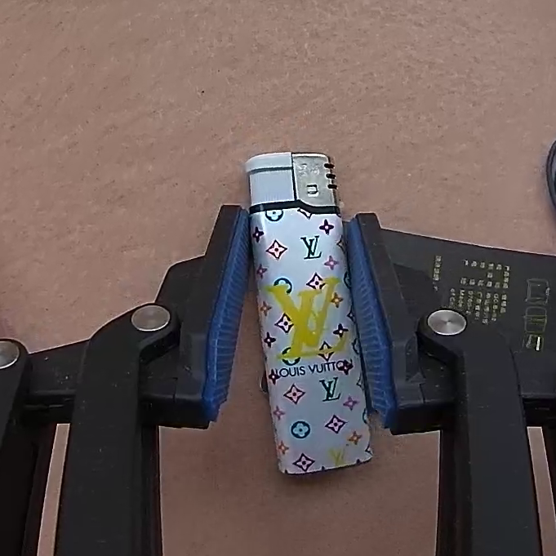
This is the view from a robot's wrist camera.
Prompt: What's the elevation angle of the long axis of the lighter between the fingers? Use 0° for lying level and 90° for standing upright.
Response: 1°.

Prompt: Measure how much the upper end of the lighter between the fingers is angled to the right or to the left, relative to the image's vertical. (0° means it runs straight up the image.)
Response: Left by 8°.

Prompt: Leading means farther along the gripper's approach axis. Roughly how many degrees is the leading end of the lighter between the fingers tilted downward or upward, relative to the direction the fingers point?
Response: Up by 53°.

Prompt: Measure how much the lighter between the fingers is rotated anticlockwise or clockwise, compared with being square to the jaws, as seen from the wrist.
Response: Anticlockwise by 10°.

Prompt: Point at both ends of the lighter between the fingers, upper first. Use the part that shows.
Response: (283,152) and (331,471)

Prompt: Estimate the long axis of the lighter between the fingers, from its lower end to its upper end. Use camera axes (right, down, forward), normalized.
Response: [-0.13, -0.99, 0.01]

